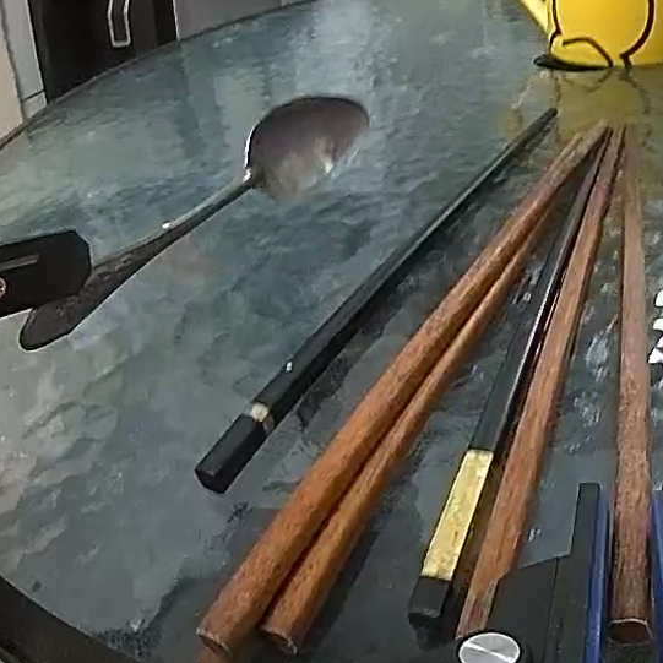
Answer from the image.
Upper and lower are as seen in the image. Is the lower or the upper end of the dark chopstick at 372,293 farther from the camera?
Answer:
Upper
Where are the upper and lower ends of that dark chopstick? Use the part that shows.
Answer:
554,111 and 202,483
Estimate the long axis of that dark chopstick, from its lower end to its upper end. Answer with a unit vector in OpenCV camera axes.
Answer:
x=0.52, y=-0.55, z=0.65
